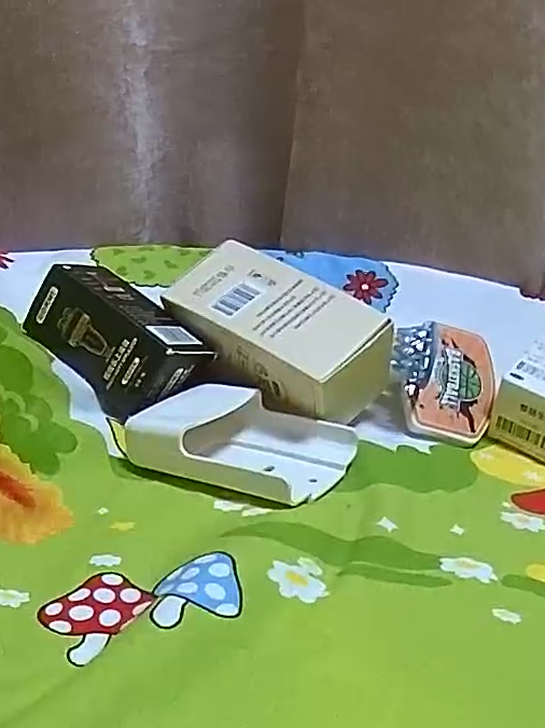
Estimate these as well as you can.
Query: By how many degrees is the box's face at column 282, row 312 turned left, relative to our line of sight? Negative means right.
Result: 6
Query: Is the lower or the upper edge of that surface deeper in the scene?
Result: upper
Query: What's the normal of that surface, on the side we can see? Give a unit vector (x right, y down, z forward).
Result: [-0.09, -0.64, -0.76]
